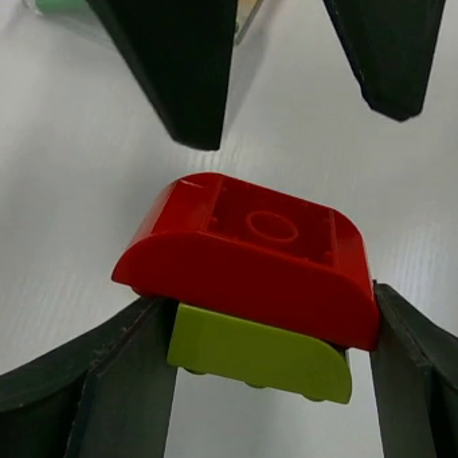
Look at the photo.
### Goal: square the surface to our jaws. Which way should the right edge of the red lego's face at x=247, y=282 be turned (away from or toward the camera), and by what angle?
turn it 3° away from the camera

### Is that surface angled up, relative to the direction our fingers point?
yes

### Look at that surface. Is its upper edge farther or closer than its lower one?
closer

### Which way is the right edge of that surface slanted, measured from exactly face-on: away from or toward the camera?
toward the camera

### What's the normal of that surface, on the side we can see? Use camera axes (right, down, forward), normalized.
x=-0.15, y=0.47, z=-0.87

